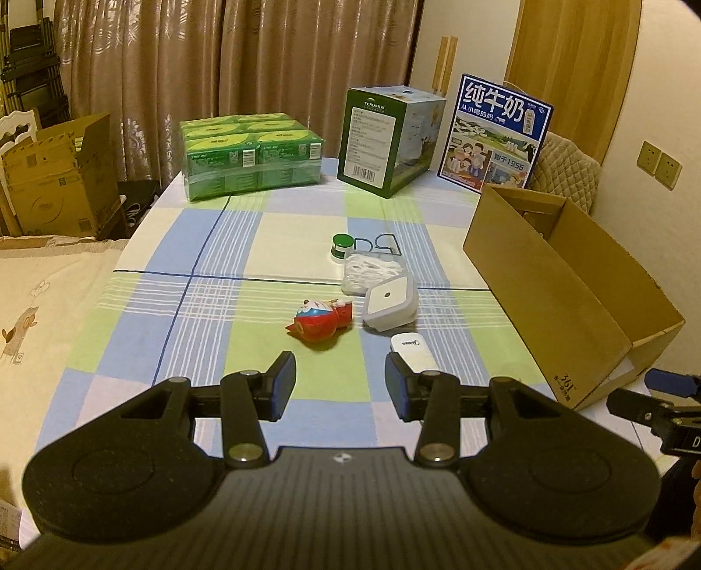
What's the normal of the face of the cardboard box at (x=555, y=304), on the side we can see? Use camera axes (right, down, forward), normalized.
[-0.98, 0.06, -0.20]
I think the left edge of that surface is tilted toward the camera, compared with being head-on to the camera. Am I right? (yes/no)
no
